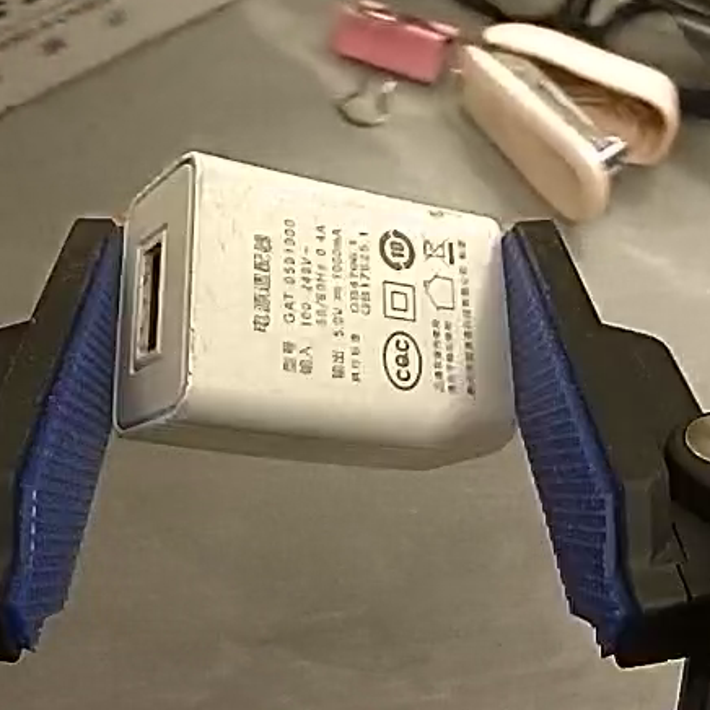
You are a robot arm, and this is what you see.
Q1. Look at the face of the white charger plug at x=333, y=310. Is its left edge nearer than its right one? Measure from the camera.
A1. Yes.

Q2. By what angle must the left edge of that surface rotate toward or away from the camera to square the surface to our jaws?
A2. Turn it away from the camera by 24 degrees.

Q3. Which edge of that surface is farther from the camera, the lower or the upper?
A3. Upper.

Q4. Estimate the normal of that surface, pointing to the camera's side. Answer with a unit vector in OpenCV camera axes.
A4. (0.45, -0.26, -0.85)

